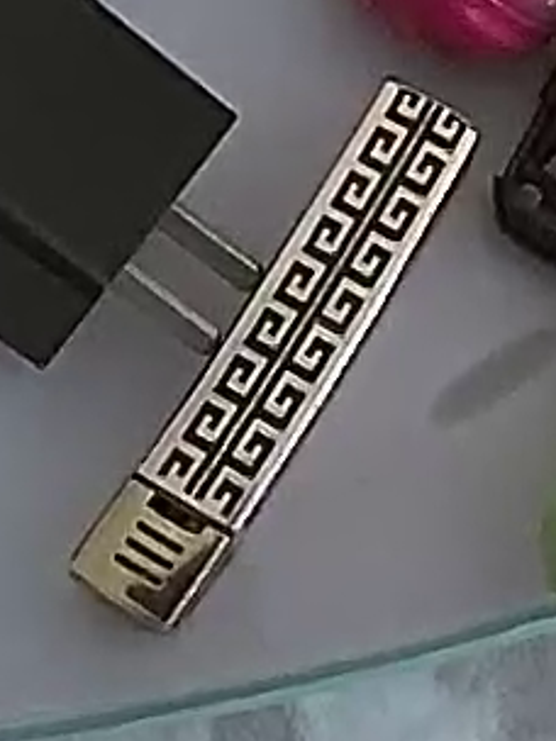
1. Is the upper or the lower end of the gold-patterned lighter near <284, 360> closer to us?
lower
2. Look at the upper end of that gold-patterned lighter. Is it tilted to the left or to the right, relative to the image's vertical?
right
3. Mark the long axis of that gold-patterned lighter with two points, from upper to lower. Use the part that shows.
<440, 98> and <120, 615>
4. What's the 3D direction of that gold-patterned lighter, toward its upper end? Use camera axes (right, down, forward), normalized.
[0.51, -0.84, 0.15]
